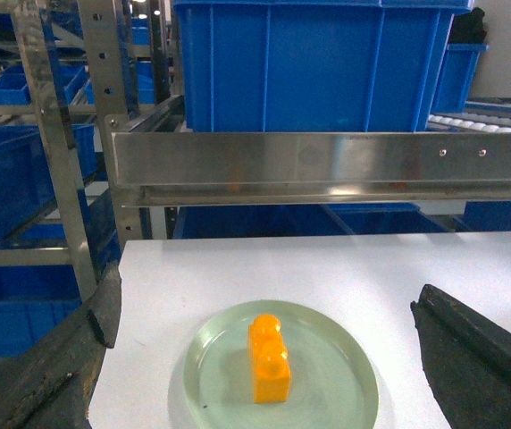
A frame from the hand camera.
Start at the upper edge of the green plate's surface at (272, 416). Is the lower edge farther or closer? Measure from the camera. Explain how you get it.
Normal (right, down, forward): [0.04, -0.86, -0.51]
Result: Closer
